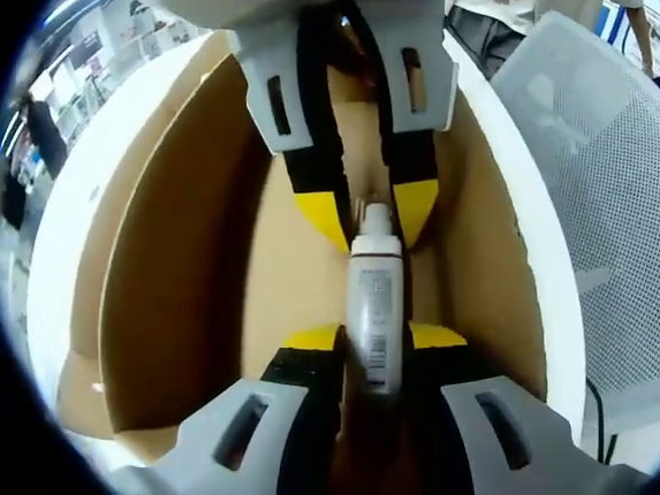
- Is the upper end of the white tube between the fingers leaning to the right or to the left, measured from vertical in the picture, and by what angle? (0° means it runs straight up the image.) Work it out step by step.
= Ends: upper (373, 203); lower (379, 397)
Result: 2° to the left.
